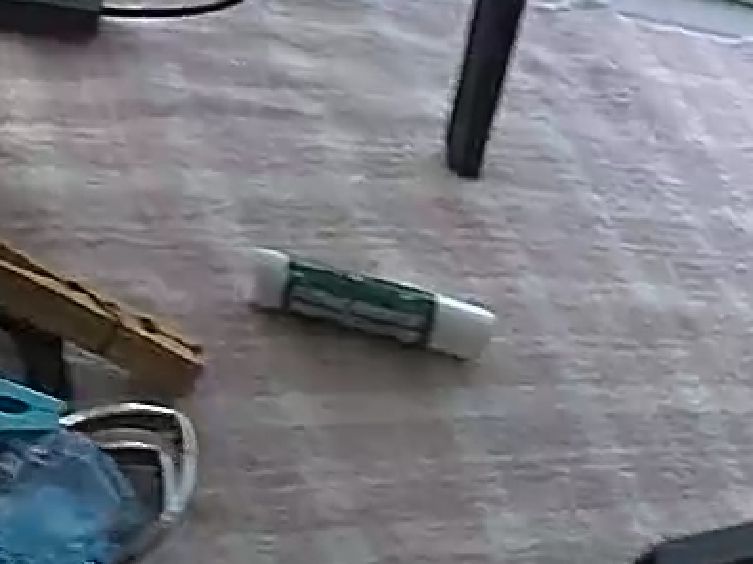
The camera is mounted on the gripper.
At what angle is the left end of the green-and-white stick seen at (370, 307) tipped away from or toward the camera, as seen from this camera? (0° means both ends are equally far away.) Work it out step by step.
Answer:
Ends: left (246, 274); right (493, 342)
Axis, right to left (right, down, forward): [-0.92, -0.24, -0.31]
Result: 18 deg toward.
